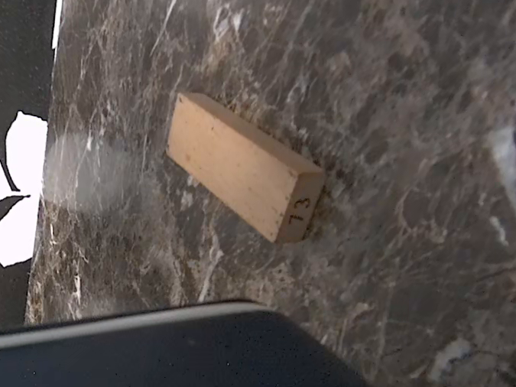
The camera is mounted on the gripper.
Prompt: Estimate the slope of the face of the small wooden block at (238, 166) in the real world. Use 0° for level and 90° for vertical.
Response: 1°

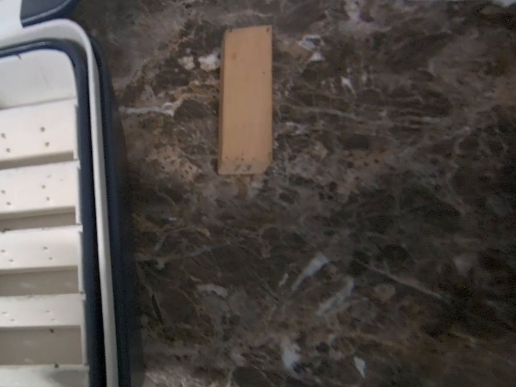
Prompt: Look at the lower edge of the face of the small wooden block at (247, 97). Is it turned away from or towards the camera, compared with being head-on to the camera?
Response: Towards

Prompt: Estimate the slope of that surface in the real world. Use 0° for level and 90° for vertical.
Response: 0°

